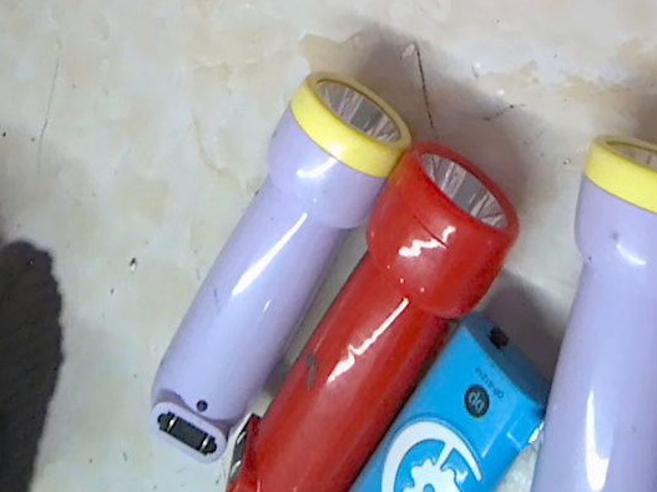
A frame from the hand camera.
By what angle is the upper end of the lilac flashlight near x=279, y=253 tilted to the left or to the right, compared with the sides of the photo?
29° right

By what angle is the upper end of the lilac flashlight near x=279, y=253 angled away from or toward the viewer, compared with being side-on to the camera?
31° toward

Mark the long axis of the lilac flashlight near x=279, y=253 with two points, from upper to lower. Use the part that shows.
x=370, y=92 and x=169, y=447

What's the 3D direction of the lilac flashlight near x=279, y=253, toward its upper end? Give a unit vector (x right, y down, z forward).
(0.47, -0.74, -0.48)

